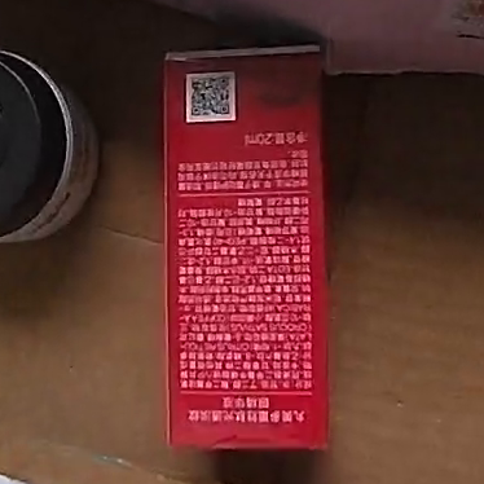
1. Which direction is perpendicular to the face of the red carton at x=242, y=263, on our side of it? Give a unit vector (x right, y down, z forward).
(-0.13, -0.02, -0.99)
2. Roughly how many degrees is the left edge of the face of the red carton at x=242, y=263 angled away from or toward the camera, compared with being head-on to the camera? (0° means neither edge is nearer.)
8 degrees away from the camera.
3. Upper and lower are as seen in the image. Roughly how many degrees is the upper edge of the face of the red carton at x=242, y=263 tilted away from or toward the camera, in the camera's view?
0 degrees.
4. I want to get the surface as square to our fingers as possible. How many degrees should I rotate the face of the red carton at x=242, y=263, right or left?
Turn it 11 degrees right.
